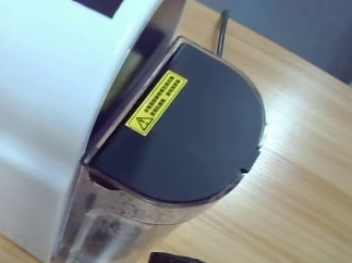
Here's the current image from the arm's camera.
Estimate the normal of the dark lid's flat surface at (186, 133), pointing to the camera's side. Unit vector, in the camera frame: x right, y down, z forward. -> x=0.35, y=-0.61, z=-0.71
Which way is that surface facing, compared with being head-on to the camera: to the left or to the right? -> Right
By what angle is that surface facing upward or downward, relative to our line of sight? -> 40° up
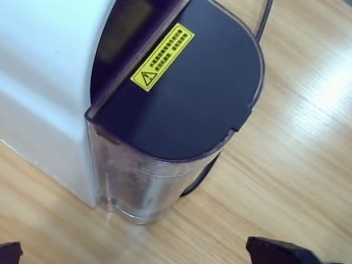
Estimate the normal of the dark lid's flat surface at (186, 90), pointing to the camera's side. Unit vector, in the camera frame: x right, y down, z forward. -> x=0.19, y=-0.48, z=-0.86
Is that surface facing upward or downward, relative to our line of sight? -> Up
